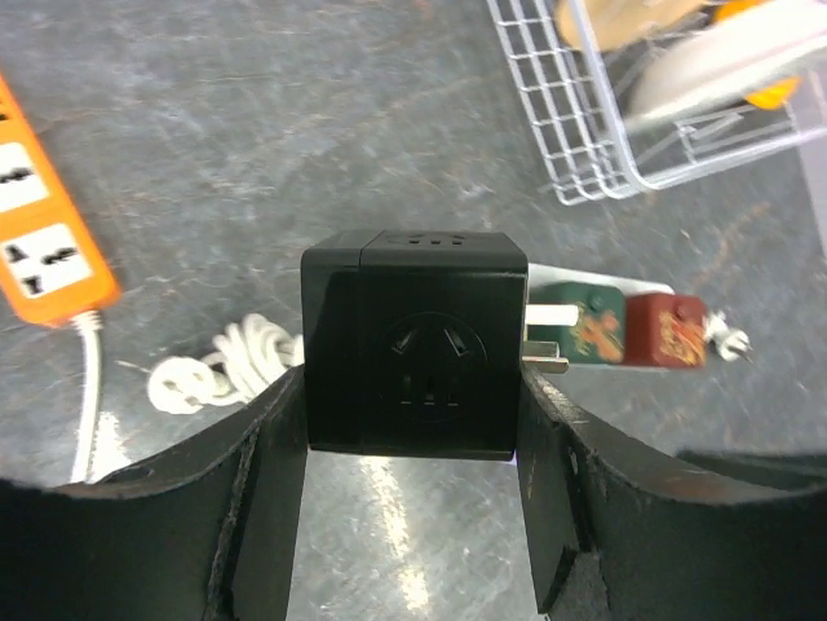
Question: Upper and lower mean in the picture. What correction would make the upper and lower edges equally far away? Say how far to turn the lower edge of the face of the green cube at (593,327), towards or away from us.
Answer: turn it 4° away from us

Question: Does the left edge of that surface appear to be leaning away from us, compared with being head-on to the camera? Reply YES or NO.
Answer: NO

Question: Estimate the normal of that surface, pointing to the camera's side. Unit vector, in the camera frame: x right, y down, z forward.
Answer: (0.36, -0.09, -0.93)

